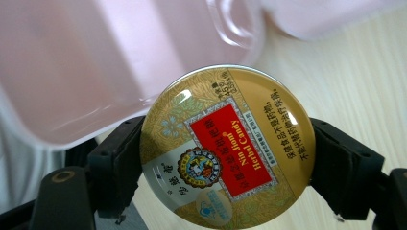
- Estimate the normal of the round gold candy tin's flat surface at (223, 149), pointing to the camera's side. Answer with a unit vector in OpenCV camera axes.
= (-0.06, 0.21, -0.98)
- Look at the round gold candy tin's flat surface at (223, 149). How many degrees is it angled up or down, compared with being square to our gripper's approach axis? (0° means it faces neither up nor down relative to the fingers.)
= Up by 6 deg.
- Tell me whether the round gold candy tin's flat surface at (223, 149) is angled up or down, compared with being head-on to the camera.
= Down.
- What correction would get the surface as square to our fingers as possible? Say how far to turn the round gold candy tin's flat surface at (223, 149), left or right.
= Turn it right by 4 deg.
